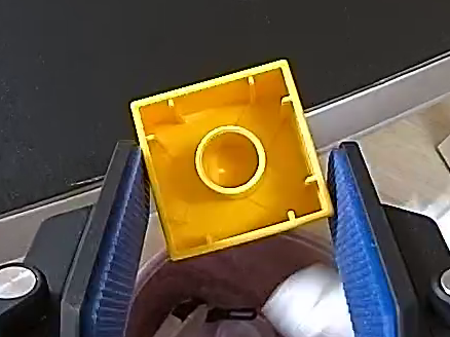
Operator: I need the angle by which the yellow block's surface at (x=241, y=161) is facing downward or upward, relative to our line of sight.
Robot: Upward by 6 degrees.
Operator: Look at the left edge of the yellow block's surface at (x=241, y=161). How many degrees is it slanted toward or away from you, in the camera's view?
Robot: Away from me by 1 degree.
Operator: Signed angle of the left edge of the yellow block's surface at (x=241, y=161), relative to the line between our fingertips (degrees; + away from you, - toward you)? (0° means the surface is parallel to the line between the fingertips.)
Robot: 3
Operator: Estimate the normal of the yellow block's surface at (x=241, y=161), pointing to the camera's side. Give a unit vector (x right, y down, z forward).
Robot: (-0.05, -0.10, -0.99)
